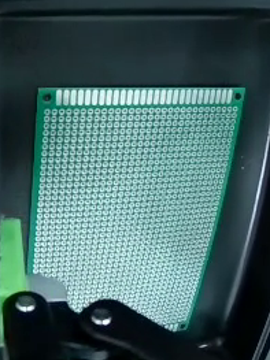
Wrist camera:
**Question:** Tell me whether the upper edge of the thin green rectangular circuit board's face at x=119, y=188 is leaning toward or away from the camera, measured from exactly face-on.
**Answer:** toward the camera

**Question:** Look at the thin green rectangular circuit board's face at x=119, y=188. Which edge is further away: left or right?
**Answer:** the right edge

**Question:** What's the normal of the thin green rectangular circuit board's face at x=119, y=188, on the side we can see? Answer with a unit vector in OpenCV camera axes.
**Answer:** x=0.36, y=0.49, z=-0.79

